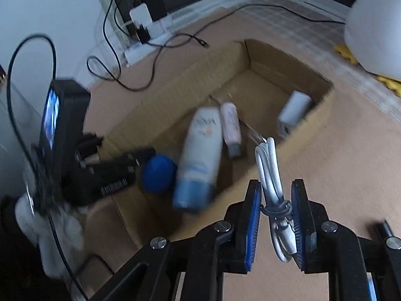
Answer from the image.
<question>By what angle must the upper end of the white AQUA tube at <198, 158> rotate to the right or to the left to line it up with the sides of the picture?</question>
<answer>turn it 9 degrees left</answer>
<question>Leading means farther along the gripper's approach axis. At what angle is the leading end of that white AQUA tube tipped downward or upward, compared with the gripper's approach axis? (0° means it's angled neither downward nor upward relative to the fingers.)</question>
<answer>36 degrees up</answer>
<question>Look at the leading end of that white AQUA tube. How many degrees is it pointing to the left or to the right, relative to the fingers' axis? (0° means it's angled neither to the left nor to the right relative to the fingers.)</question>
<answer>5 degrees left</answer>
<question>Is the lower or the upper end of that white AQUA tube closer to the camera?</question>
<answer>lower</answer>
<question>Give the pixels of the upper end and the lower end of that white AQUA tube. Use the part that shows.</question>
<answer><208, 105> and <192, 211></answer>
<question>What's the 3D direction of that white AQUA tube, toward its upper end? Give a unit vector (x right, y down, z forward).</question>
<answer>x=0.14, y=-0.82, z=0.55</answer>
